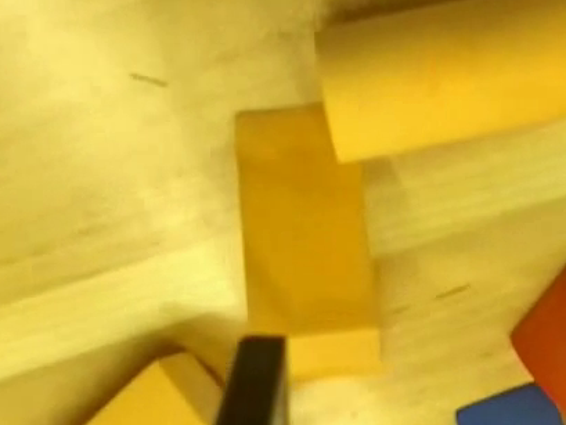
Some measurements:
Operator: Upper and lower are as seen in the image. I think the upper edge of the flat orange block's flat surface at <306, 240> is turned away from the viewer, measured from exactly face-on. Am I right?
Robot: Yes.
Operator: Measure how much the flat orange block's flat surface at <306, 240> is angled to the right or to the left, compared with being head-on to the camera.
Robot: 5° left.
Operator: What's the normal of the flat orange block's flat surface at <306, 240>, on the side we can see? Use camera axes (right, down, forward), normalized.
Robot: (-0.10, -0.26, -0.96)
